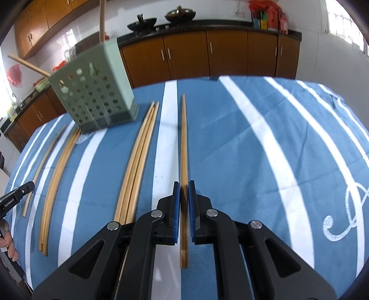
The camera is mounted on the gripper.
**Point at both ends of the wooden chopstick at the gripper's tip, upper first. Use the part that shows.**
column 184, row 94 and column 184, row 268

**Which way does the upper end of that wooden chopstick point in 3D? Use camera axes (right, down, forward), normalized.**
[0.00, -0.75, 0.66]

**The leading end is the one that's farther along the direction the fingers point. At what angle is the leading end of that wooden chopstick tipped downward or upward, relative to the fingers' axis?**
Up by 33°

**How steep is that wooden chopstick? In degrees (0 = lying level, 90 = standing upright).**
1°

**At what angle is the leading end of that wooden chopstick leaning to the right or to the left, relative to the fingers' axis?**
0°

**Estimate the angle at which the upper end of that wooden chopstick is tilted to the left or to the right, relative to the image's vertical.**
0°

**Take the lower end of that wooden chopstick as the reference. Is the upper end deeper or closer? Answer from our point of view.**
Deeper

